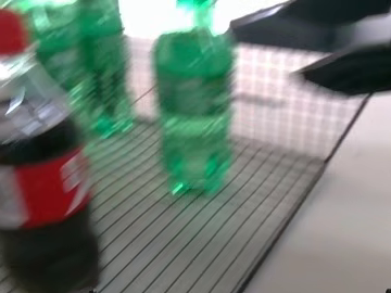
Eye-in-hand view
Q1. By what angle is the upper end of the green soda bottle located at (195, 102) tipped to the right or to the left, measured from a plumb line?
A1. Left by 3°

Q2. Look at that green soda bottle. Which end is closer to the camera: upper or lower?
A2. Upper

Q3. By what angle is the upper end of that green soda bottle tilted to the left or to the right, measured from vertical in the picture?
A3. Left by 3°

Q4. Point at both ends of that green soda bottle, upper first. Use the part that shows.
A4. (191, 0) and (200, 192)

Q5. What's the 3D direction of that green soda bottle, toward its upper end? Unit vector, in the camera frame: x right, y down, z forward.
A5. (-0.04, -0.90, -0.44)

